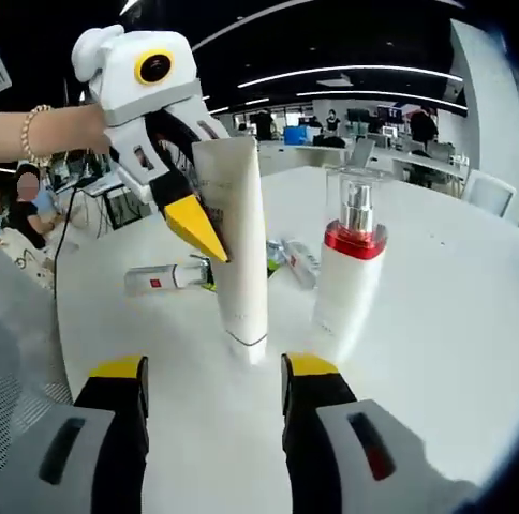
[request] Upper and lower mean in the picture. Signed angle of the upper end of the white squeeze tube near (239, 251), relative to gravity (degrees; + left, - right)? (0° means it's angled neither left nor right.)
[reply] -1
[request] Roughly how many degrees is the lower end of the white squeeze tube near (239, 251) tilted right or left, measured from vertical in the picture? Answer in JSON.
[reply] {"direction": "right", "degrees": 6}
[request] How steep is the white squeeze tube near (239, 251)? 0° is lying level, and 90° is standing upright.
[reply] 87 deg
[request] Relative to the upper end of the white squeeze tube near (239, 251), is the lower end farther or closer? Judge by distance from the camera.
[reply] Farther
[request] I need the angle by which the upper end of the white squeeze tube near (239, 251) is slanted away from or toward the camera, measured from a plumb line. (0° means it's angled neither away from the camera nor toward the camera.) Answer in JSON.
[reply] {"direction": "away", "degrees": 3}
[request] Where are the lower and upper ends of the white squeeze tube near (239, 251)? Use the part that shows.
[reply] (249, 364) and (225, 138)
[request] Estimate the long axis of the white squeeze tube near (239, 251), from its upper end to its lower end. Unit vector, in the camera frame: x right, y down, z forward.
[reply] [0.05, 0.88, 0.47]
